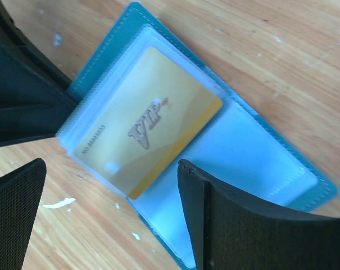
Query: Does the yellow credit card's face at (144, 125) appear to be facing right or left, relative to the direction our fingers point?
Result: left
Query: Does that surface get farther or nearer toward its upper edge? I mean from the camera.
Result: nearer
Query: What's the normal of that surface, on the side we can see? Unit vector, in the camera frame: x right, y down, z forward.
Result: x=0.00, y=0.21, z=-0.98
